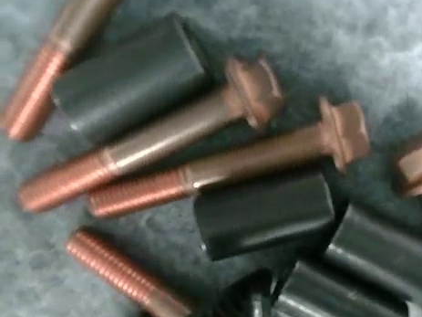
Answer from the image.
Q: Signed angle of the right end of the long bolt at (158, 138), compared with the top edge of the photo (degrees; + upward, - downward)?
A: 26
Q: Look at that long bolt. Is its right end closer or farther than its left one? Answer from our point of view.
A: closer
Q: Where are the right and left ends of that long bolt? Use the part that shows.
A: (277, 81) and (21, 205)
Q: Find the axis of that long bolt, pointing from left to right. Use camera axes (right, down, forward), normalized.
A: (0.86, -0.42, -0.29)
